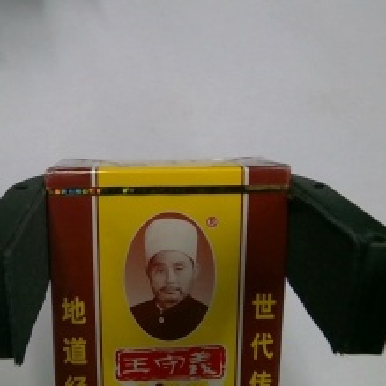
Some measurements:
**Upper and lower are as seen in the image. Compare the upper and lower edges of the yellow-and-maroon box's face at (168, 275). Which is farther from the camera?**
lower

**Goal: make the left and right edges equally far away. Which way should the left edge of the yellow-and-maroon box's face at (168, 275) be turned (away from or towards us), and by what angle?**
turn it away from us by 7 degrees

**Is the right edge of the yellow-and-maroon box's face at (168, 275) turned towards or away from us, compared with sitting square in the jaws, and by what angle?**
away by 1 degree

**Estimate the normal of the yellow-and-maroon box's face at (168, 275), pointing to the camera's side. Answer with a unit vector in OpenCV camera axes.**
(0.17, 0.19, -0.97)

